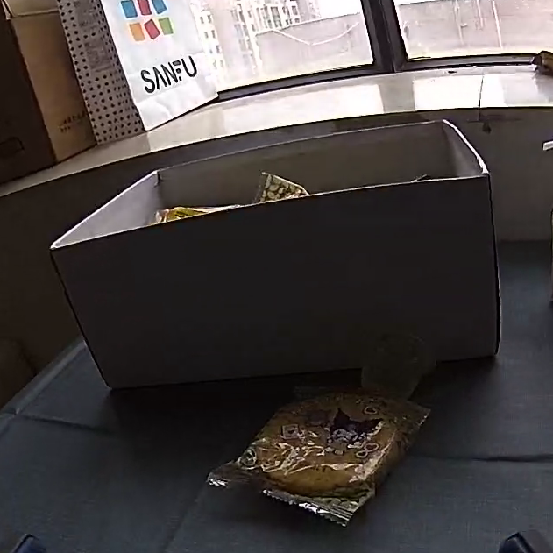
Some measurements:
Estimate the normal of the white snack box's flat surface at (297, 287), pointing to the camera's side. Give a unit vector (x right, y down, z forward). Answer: (-0.18, 0.43, -0.89)
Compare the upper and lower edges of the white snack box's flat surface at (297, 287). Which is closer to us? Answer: upper
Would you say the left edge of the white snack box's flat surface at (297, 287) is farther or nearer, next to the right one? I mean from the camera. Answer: farther
